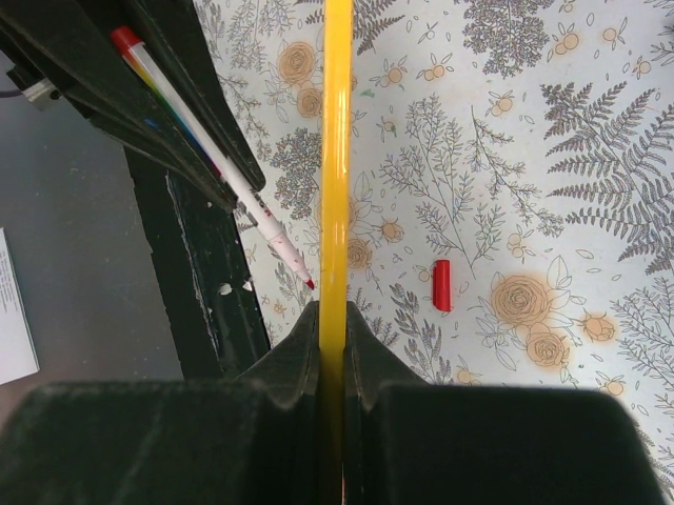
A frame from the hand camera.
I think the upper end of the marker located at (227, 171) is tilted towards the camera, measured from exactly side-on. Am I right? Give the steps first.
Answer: Ends: upper (118, 27); lower (315, 287)
Axis, lower to upper (right, down, forward): [-0.50, -0.73, -0.48]
Result: Yes.
